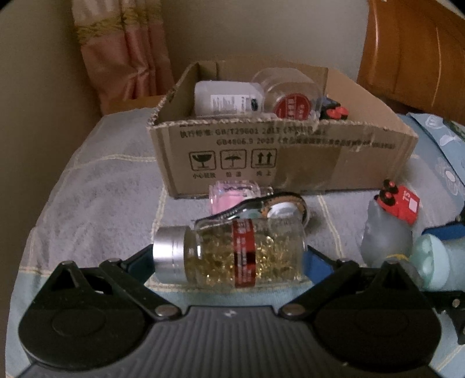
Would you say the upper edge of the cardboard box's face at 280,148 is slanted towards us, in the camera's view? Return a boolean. true
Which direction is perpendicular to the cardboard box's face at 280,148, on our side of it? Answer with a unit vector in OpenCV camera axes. x=0.04, y=0.71, z=-0.71
